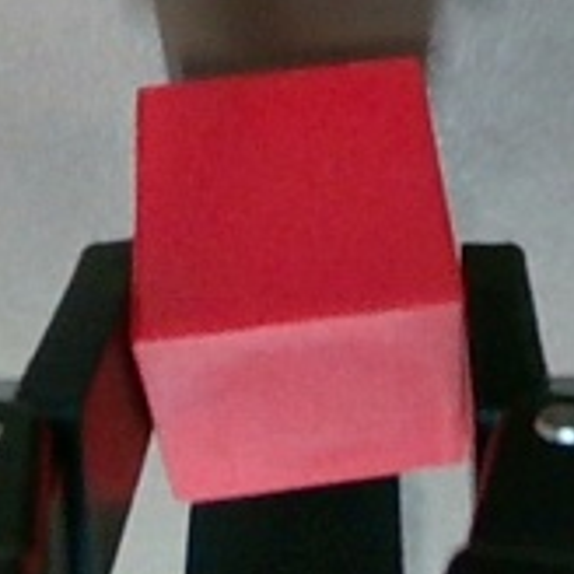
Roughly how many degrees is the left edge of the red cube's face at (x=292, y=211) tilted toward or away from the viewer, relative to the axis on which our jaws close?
1° away.
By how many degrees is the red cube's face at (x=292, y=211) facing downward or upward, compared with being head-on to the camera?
37° up.
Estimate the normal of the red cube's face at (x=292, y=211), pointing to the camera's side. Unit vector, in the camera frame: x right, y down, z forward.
x=-0.07, y=-0.57, z=-0.82
